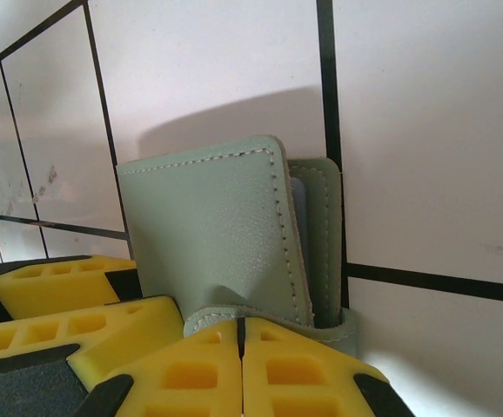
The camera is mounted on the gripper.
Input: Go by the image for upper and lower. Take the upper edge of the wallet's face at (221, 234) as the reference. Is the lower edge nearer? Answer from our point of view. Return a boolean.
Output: false
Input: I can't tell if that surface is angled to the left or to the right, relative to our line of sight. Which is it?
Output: to the left
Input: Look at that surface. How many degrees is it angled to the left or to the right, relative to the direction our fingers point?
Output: to the left by 41°
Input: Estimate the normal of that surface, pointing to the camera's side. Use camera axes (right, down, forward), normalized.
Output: x=-0.62, y=0.20, z=-0.76
